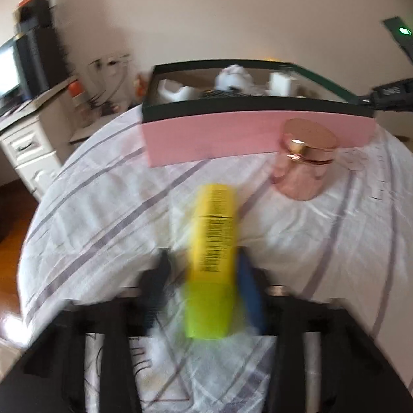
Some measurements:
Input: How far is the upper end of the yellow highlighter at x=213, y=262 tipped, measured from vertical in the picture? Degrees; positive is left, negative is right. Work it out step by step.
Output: Ends: upper x=216, y=184; lower x=209, y=339
Result: -2
